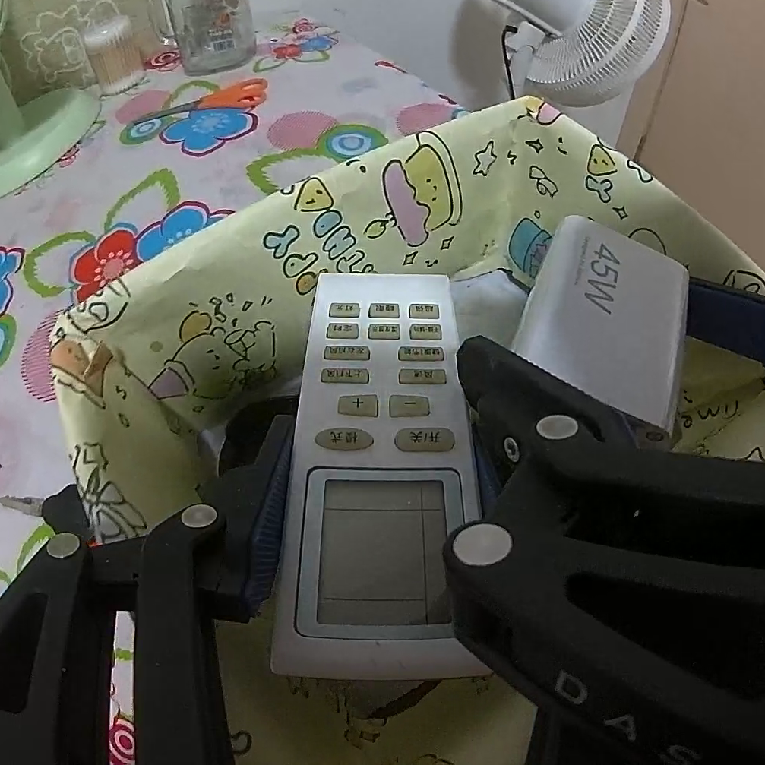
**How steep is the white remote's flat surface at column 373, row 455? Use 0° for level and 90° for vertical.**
8°.

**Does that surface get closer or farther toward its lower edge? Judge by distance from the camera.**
Closer.

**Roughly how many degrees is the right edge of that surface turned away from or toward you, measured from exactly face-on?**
1° toward.

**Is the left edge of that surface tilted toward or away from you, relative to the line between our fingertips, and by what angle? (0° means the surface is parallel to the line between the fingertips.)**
1° away.

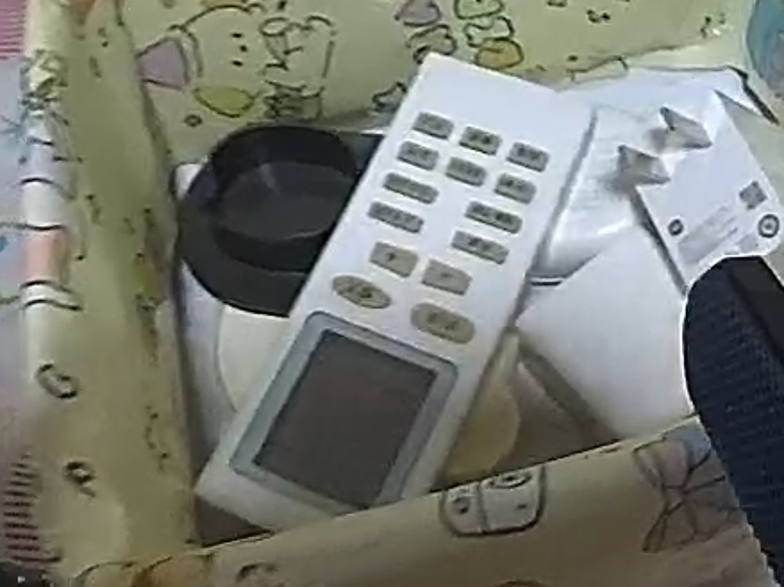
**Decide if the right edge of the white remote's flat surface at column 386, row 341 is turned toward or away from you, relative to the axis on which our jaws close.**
Toward.

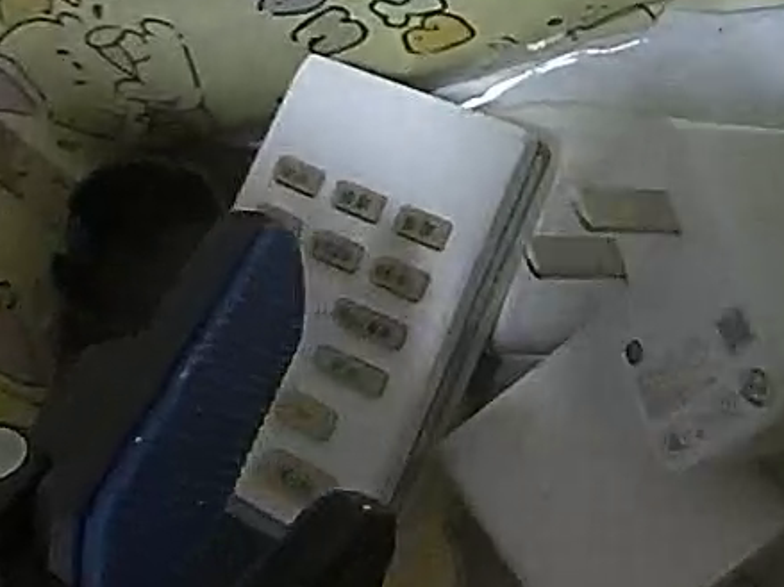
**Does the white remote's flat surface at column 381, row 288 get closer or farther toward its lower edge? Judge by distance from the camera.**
Closer.

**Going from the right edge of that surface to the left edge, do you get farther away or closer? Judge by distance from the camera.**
Farther away.

